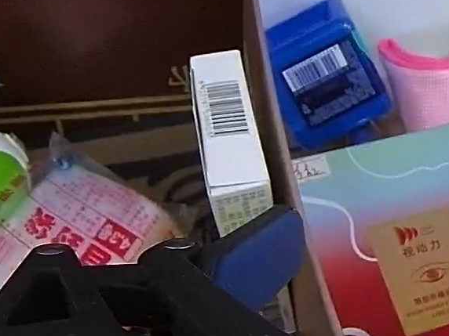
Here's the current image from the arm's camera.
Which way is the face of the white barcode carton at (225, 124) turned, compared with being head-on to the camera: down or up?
Up.

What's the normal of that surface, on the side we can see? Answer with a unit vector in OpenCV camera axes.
x=-0.12, y=-0.62, z=-0.77

